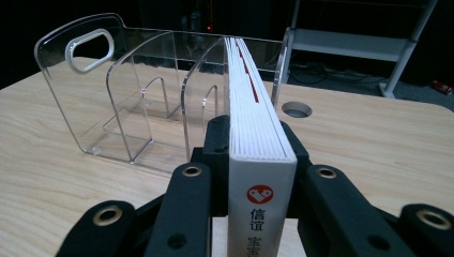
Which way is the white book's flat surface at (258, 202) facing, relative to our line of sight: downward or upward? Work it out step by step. Normal (right, down, forward): [0.00, 0.44, -0.90]
Result: down
